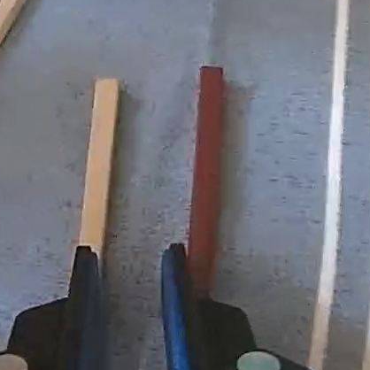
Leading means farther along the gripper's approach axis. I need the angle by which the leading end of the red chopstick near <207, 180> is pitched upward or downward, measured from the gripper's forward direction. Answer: up by 47°
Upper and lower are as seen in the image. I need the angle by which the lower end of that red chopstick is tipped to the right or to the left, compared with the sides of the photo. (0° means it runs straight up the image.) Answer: left by 3°
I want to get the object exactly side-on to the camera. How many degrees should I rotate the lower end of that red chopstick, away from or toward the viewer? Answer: turn it away from the viewer by 24°
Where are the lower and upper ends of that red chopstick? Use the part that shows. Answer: <199, 295> and <213, 65>
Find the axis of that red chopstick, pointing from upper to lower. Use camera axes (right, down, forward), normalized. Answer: (-0.07, 0.92, -0.38)
